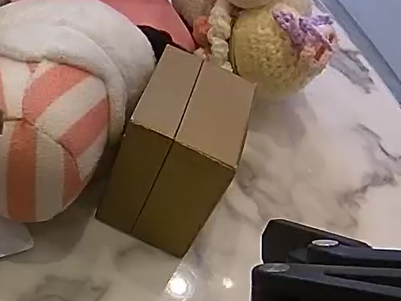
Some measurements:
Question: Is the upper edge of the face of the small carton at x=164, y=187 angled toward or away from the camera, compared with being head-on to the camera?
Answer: Toward

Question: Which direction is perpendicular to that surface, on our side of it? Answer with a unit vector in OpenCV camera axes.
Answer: [-0.17, 0.61, -0.77]

